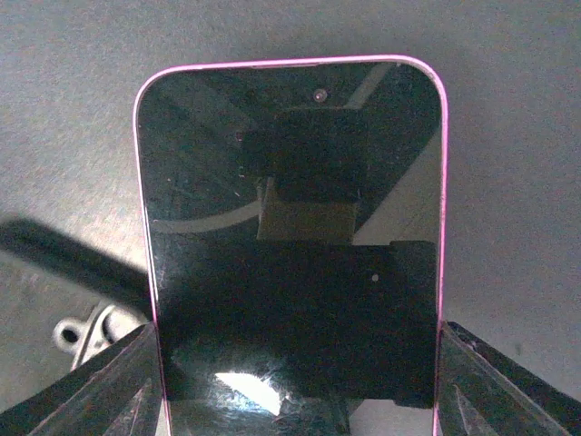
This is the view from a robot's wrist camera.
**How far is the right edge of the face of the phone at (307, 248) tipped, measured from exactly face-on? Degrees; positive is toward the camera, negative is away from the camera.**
0

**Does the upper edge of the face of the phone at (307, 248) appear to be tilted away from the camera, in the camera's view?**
no

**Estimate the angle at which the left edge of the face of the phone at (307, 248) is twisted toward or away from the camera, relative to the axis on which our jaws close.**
2° away from the camera

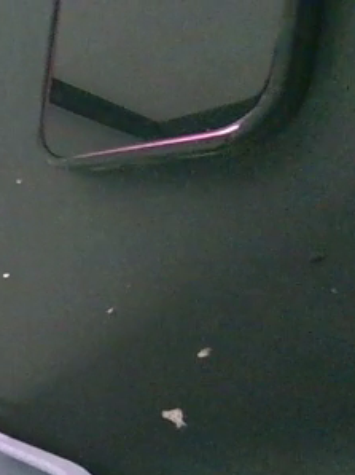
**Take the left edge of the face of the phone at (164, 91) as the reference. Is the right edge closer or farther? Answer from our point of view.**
closer

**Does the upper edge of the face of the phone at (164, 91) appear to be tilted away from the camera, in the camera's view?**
yes

